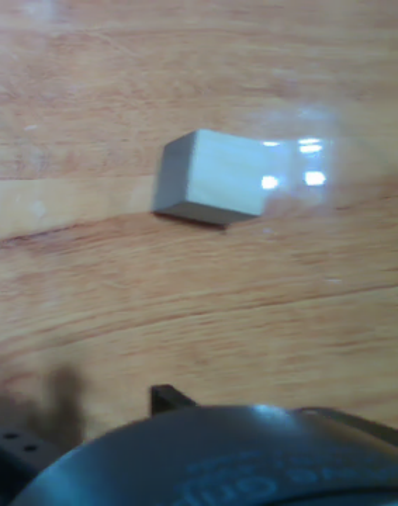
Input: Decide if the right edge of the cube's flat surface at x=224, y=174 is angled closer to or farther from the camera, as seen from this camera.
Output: farther
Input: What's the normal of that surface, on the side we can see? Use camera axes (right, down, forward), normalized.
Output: (0.43, 0.00, -0.90)
